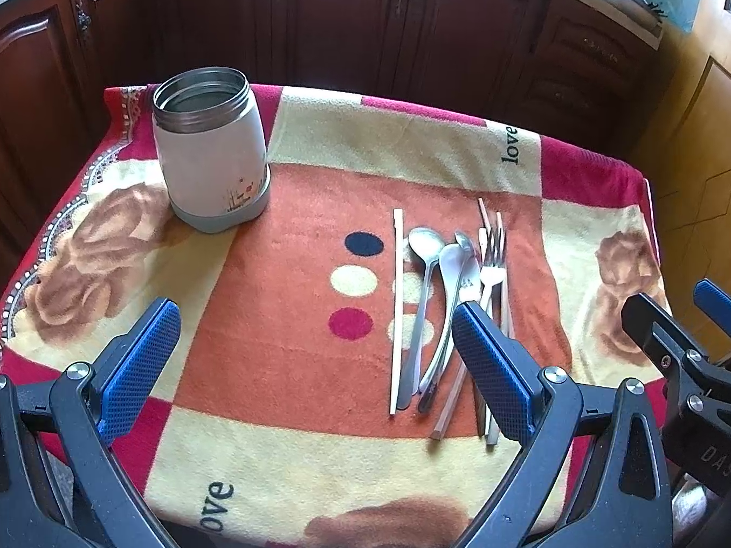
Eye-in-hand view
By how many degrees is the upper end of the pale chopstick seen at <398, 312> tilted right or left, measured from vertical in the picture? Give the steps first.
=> Ends: upper <398, 208>; lower <392, 415>
Result: right by 2 deg
